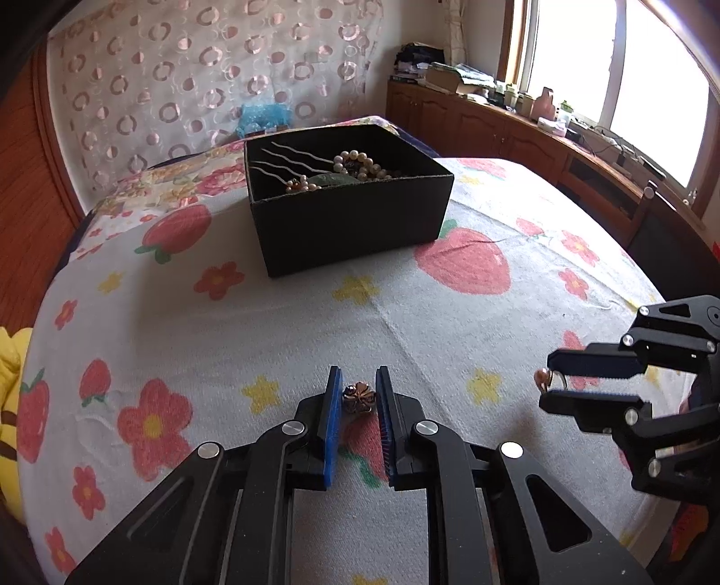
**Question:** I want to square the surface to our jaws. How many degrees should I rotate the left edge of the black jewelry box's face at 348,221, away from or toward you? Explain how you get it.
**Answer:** Normal (right, down, forward): (0.37, 0.72, -0.59)
Line between the fingertips: (1.00, 0.01, 0.01)
Result: turn it away from me by 22 degrees

